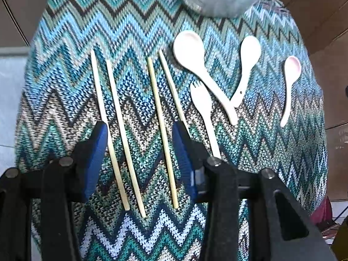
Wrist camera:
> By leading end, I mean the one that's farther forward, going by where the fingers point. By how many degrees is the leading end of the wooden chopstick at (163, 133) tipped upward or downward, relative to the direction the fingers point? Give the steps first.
Ends: upper (148, 57); lower (176, 209)
Axis, lower to upper (right, down, forward): [-0.19, -0.98, -0.01]
Fingers: [-0.17, -0.53, 0.83]
Result: 56 degrees upward.
